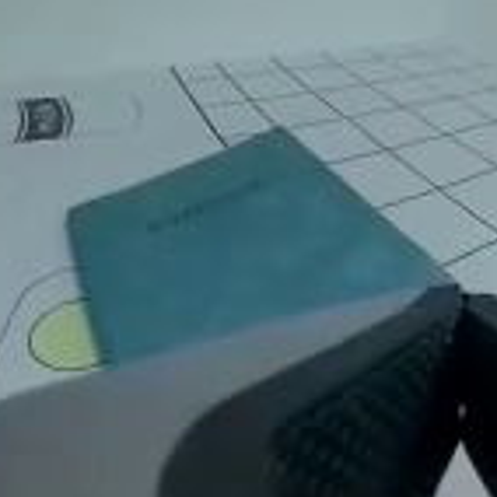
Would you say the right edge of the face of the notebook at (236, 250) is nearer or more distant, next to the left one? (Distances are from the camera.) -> Nearer
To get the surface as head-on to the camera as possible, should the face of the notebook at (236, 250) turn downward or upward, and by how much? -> Turn it 46 degrees downward
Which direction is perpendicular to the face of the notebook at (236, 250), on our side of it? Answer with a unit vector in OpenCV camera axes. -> [-0.24, -0.69, -0.68]
